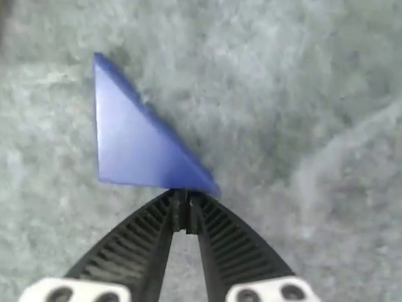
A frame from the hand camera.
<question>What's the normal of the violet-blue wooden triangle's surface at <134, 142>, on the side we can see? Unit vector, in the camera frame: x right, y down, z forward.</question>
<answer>[0.01, 0.35, -0.94]</answer>
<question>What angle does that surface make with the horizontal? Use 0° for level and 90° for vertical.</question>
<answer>0°</answer>
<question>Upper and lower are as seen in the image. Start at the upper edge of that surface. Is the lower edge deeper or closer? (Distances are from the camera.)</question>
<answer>Deeper</answer>
